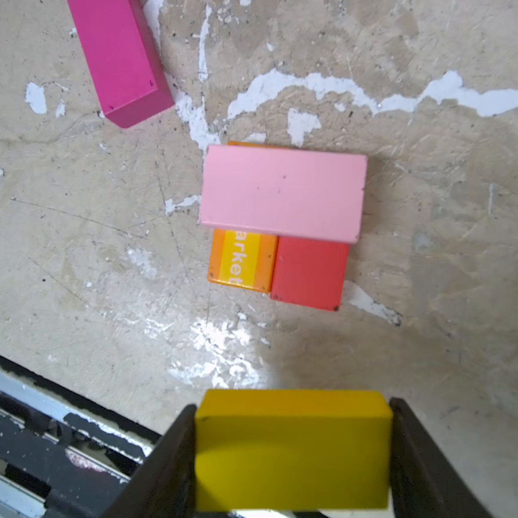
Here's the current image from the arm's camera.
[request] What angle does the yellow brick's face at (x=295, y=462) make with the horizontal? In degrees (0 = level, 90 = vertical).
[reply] 11°.
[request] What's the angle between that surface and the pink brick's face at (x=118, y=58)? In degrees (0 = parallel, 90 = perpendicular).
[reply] 11°.
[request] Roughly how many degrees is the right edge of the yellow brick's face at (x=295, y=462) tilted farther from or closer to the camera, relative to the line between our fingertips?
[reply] Farther by 3°.
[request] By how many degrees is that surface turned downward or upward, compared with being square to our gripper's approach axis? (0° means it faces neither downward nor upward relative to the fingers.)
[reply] Up by 24°.
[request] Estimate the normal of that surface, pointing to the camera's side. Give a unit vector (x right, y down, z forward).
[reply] [-0.04, 0.06, -1.00]
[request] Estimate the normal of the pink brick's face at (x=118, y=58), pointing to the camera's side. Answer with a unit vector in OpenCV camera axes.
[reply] [-0.22, 0.02, -0.97]
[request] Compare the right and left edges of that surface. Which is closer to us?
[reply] Right.
